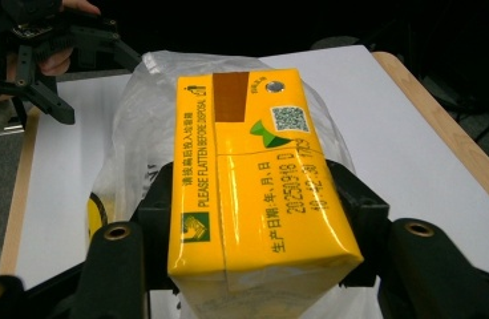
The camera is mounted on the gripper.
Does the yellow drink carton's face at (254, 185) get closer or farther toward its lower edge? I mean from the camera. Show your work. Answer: Normal (right, down, forward): [0.01, -0.57, -0.82]
Result: closer
